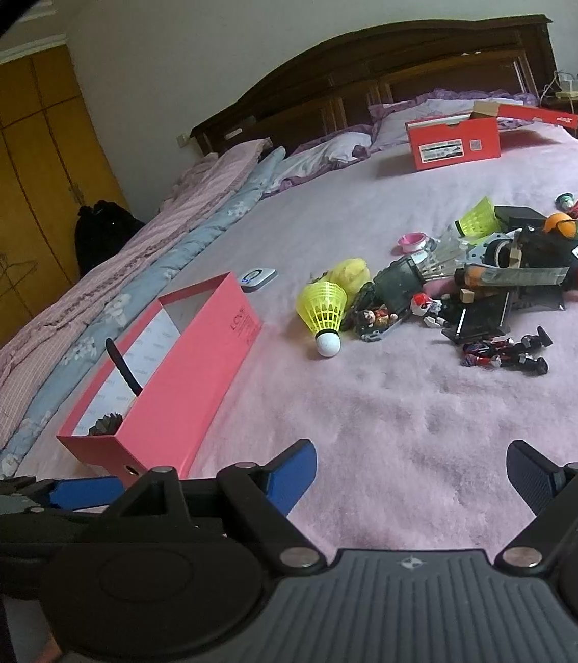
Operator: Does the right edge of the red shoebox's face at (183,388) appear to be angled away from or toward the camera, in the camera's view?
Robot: away from the camera
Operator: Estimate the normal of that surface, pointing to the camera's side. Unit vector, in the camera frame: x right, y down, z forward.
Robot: x=0.84, y=-0.17, z=-0.52
